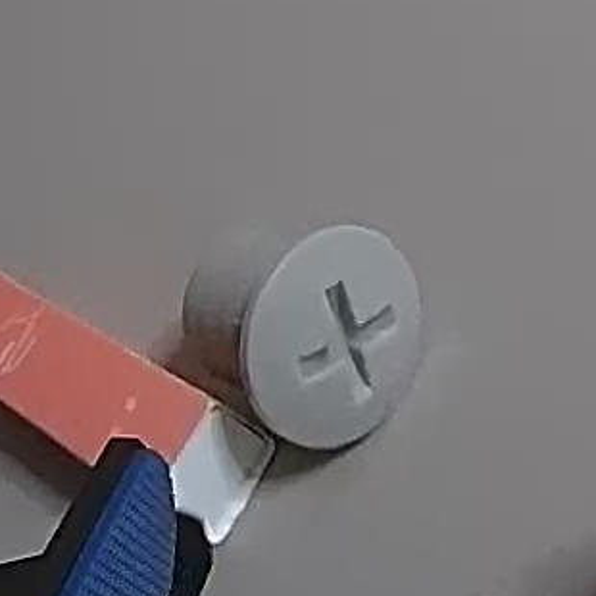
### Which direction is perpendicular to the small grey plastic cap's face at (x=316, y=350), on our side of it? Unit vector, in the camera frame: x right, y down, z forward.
(0.52, 0.25, -0.82)

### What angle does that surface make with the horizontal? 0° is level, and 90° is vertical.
75 degrees

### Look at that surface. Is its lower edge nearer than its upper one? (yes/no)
No

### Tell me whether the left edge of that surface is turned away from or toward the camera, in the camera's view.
Toward the camera

